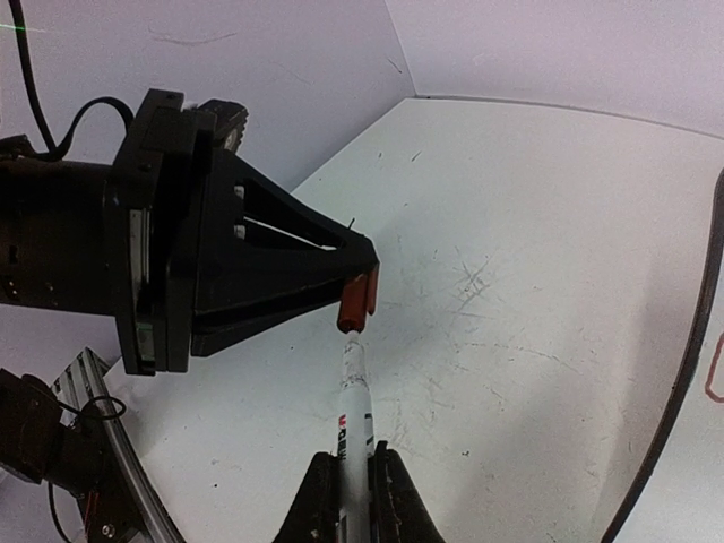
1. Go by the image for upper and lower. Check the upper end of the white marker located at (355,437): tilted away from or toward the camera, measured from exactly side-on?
Away
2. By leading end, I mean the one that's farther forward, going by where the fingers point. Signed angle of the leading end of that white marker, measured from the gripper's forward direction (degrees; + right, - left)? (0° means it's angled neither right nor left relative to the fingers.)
0
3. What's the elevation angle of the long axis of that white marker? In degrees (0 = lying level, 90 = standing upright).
20 degrees
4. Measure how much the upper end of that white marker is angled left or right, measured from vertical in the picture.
0 degrees
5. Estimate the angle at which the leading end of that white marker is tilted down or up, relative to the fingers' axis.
Down by 3 degrees
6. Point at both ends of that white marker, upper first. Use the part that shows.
(355,332) and (355,542)
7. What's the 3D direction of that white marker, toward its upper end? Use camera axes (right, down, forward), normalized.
x=-0.02, y=-0.40, z=0.92
